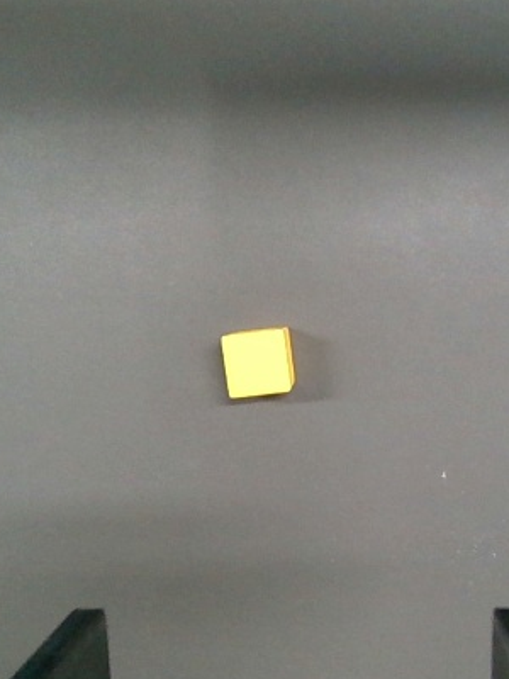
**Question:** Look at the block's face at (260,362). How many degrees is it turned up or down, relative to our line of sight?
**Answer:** down by 3 degrees

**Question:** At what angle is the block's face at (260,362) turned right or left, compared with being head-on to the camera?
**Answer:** left by 7 degrees

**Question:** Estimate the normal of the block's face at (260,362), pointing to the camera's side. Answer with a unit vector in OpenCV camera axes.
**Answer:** x=-0.13, y=0.01, z=-0.99

